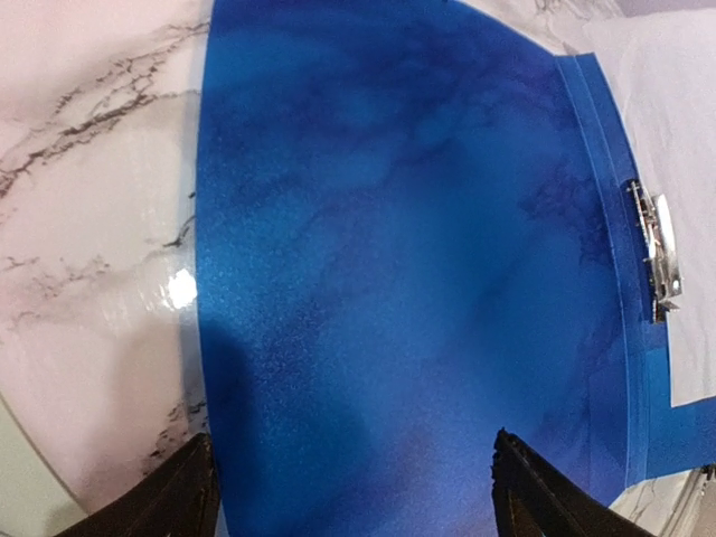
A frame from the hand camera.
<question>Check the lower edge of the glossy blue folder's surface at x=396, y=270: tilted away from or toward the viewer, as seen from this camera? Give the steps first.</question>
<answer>Normal (right, down, forward): (0.43, -0.18, -0.88)
Result: Toward.</answer>
